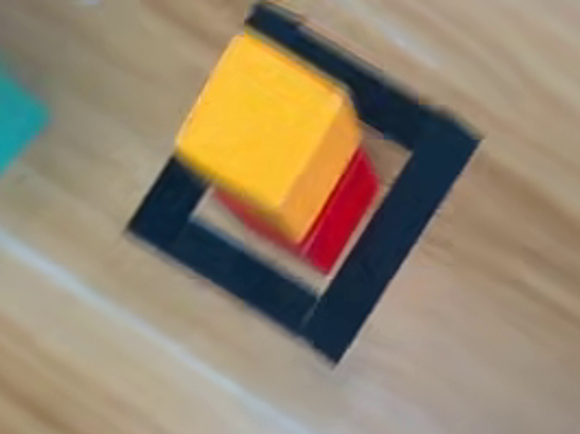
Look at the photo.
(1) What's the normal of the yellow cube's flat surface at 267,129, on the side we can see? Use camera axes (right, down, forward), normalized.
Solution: (-0.22, -0.24, -0.95)
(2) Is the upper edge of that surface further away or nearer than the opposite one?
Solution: further away
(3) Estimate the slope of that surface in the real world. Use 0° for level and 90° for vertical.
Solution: 2 degrees
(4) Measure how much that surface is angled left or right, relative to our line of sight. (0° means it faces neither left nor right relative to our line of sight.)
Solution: 14 degrees left
